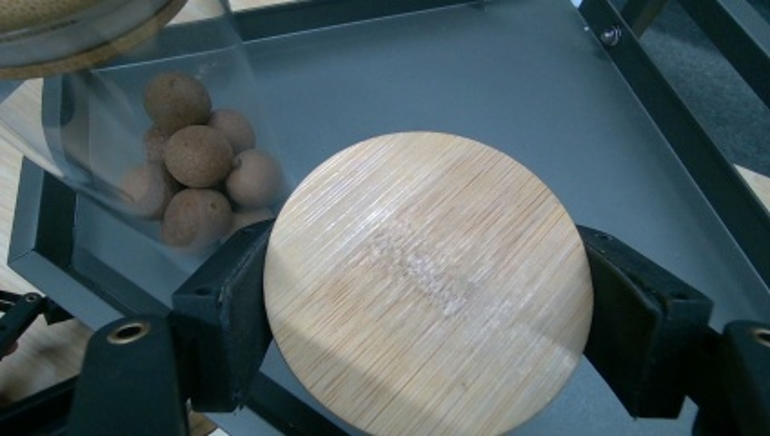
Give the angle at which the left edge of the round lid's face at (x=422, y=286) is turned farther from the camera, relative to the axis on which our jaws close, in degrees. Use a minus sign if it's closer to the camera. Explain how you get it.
Normal (right, down, forward): x=0.01, y=-0.44, z=-0.90
Line between the fingertips: x=1.00, y=0.01, z=0.01
Result: 0
